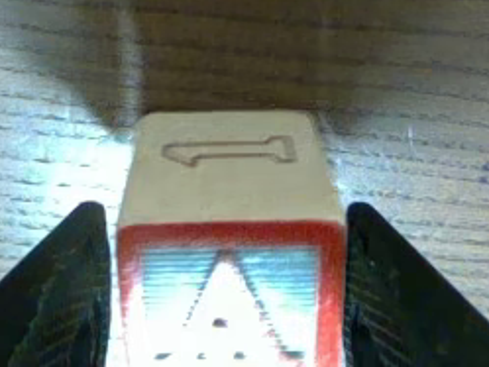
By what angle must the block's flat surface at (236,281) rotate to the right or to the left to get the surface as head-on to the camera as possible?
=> Turn it left by 2 deg
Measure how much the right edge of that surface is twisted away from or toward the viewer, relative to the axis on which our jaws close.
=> 0 deg
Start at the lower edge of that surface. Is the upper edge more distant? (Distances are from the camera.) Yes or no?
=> No
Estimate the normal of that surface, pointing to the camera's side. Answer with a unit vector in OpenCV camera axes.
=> x=0.04, y=0.48, z=-0.88
